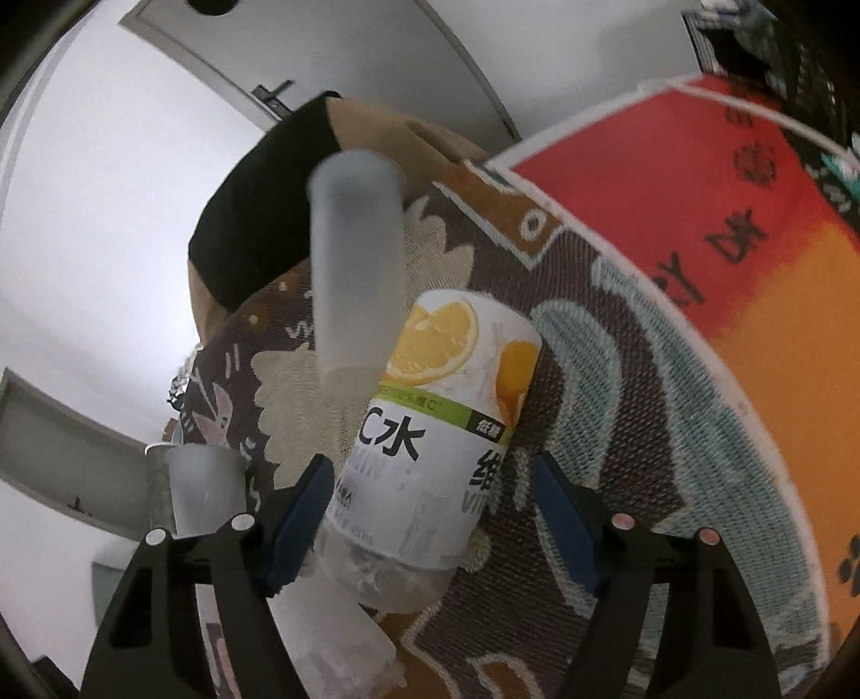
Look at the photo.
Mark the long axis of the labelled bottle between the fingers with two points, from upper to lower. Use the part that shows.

(484, 295) and (366, 606)

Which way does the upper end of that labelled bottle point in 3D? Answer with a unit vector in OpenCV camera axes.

(0.35, -0.90, 0.24)

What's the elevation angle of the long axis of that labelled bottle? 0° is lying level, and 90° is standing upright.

2 degrees

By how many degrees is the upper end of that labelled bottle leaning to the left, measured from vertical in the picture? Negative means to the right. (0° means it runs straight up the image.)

-21

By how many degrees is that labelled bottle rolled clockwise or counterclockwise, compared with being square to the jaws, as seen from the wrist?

23 degrees CW

